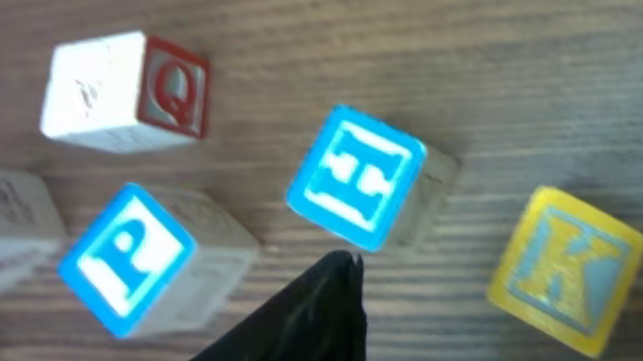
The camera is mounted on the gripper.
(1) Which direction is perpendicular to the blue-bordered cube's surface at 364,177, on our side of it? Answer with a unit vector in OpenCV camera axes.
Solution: [-0.48, -0.17, -0.86]
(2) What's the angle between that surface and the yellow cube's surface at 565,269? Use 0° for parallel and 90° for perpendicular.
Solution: 2 deg
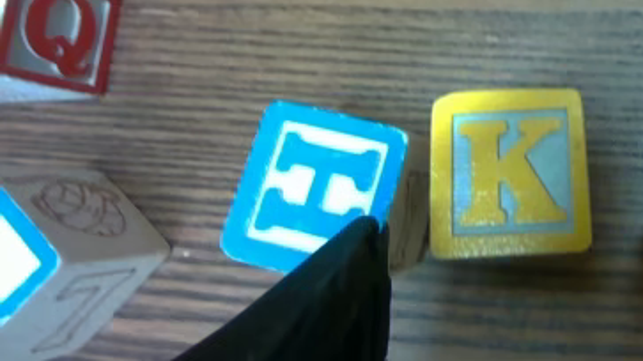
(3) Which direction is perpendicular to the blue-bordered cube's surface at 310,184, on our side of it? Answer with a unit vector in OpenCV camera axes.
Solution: [-0.42, -0.06, -0.91]
